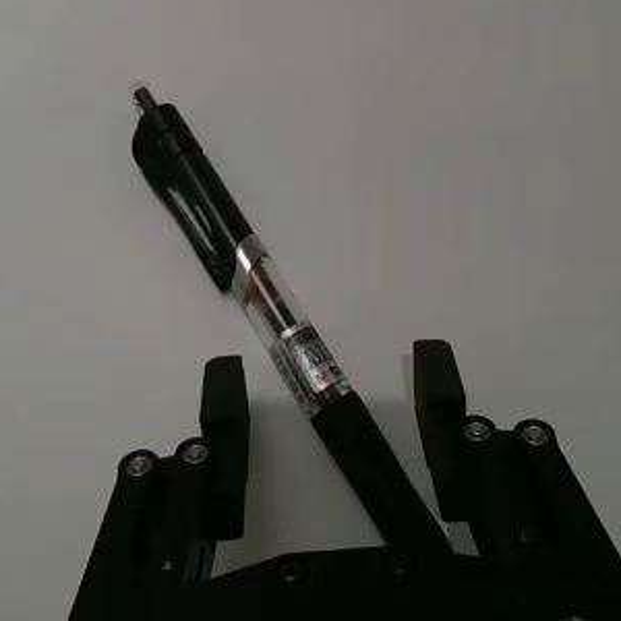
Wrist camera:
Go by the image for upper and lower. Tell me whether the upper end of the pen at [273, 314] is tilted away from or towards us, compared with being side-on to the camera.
away from us
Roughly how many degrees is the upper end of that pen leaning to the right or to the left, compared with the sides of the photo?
to the left by 33°
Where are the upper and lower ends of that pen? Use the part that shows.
[128, 92] and [435, 563]
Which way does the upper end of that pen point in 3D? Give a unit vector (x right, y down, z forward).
[-0.56, -0.81, 0.17]
